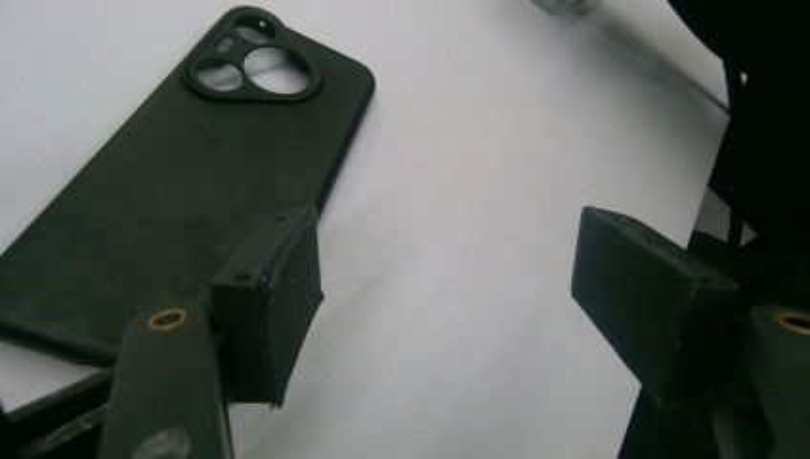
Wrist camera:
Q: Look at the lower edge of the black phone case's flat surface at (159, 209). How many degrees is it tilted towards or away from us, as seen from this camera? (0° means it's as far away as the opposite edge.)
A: 29 deg towards us
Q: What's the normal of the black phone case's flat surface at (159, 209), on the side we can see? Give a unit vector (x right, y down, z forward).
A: (0.35, -0.45, -0.82)
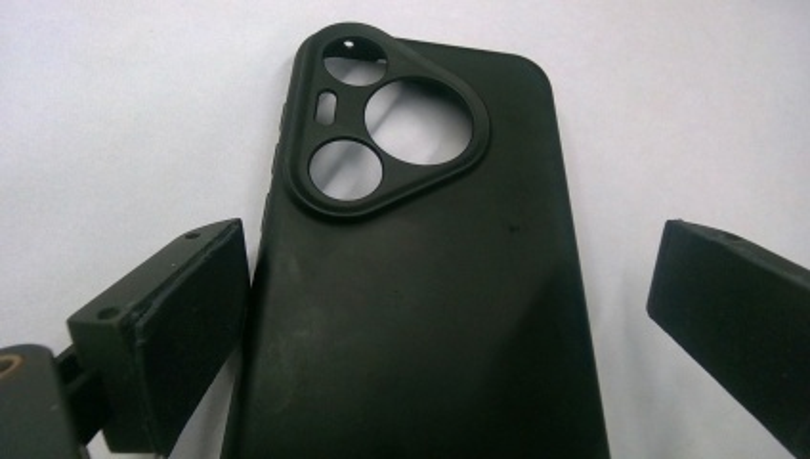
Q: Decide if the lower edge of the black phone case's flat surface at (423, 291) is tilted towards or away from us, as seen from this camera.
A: towards us
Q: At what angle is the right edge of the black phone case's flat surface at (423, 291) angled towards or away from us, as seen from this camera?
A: 11 deg away from us
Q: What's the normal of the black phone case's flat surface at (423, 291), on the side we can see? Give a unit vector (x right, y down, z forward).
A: (0.14, -0.39, -0.91)
